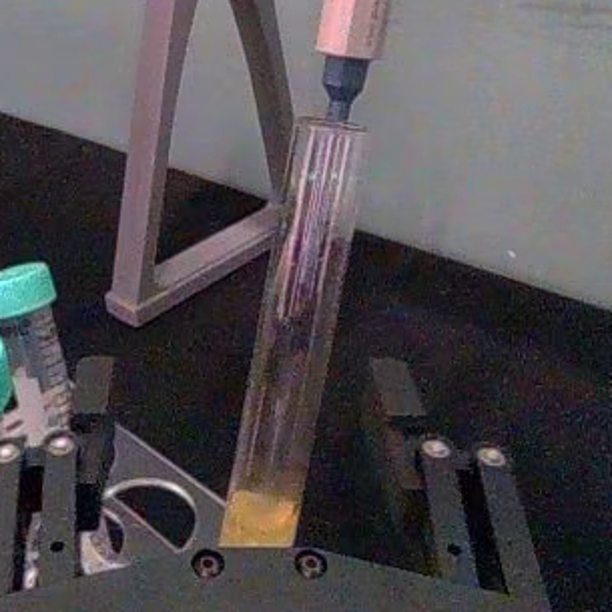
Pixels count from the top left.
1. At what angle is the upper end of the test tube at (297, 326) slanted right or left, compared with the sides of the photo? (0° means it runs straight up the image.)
Right by 11 deg.
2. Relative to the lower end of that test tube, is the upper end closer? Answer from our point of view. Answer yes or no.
Yes.
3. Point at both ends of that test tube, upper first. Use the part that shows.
(336, 121) and (253, 552)
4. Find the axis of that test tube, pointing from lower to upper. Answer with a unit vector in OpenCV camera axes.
[0.19, -0.90, -0.38]
